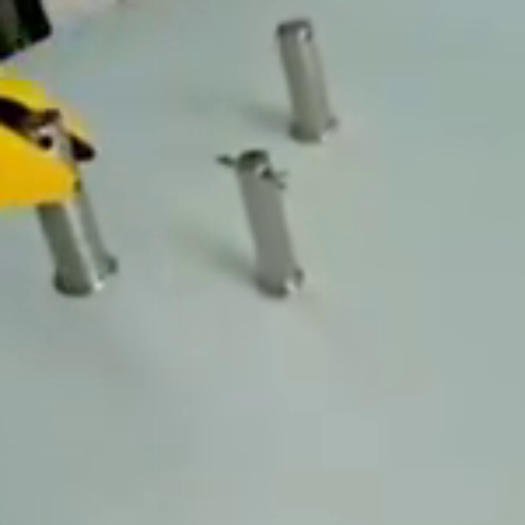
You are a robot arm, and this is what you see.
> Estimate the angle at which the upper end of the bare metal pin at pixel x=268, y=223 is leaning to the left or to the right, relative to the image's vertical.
left by 12 deg
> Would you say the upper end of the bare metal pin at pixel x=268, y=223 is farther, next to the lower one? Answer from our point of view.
no
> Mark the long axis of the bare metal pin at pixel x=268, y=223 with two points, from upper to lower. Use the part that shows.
x=253, y=149 and x=283, y=296
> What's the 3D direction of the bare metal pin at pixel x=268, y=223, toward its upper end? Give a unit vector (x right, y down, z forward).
(-0.16, -0.75, -0.64)
